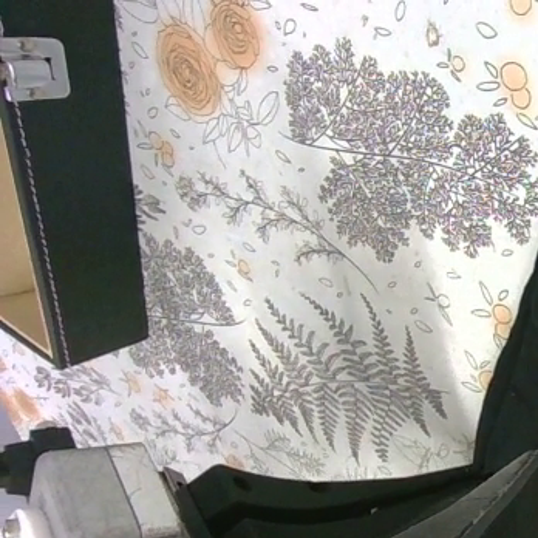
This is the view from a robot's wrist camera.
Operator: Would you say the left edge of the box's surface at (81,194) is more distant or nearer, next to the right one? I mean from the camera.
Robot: Nearer.
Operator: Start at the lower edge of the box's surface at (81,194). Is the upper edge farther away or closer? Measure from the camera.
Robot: Closer.
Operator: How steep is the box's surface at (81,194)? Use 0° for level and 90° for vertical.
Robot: 87°.
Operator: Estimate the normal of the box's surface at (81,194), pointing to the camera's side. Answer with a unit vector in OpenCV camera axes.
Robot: x=0.68, y=0.43, z=-0.59
